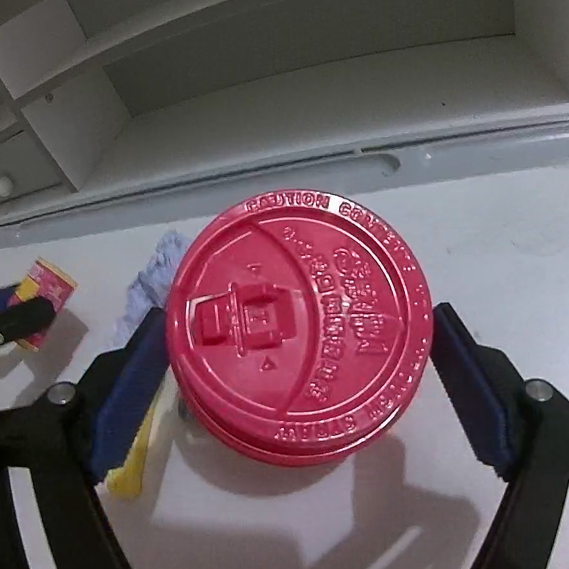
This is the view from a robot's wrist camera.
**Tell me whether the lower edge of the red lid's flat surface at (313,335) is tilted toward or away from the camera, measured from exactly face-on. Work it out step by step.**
Normal (right, down, forward): x=-0.03, y=-0.33, z=-0.94
Result: Toward

